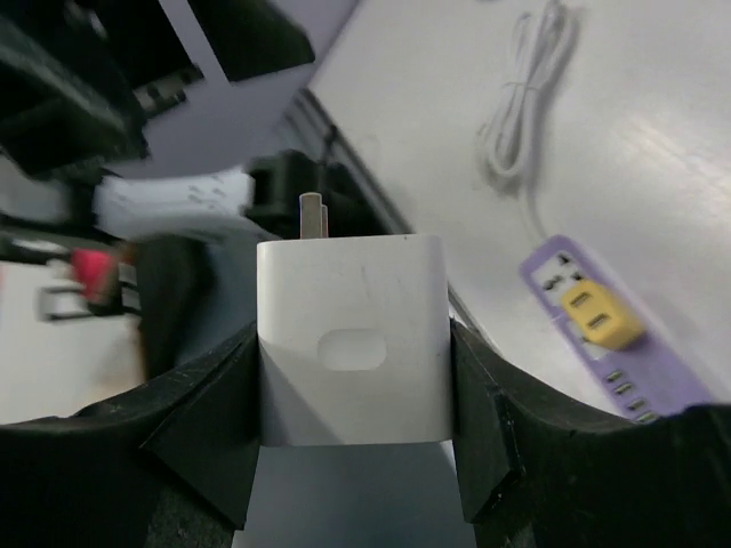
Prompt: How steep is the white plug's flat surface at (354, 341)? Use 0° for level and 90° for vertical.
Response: 41°

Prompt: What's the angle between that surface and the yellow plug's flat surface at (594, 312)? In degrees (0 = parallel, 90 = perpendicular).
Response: 42°

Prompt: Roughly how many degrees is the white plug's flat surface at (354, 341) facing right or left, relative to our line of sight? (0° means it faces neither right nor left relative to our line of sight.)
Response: left by 6°

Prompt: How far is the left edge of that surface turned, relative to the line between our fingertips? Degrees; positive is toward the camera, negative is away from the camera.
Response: -3

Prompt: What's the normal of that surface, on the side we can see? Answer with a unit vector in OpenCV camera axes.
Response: [-0.08, -0.15, -0.98]

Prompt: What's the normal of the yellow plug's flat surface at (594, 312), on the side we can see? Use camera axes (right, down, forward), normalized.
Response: [-0.72, -0.23, -0.65]

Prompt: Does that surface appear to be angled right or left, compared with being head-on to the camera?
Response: left

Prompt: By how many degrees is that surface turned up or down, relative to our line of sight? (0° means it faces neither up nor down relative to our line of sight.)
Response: up by 10°

